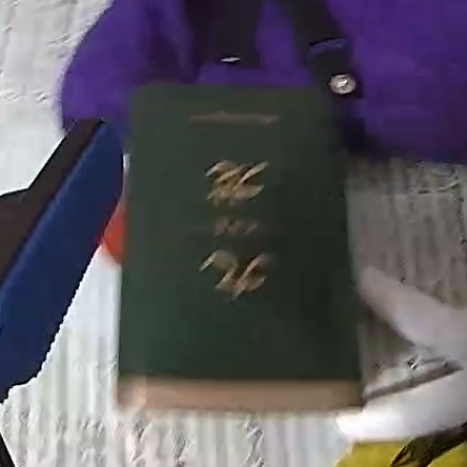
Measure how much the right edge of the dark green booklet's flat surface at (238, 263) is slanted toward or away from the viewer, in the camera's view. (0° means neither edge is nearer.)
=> Away from the viewer by 1°
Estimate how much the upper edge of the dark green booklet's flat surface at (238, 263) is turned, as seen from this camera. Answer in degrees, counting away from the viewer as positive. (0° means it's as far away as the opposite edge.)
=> 13
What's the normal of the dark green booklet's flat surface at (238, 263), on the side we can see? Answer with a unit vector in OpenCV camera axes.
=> x=0.02, y=-0.27, z=-0.96
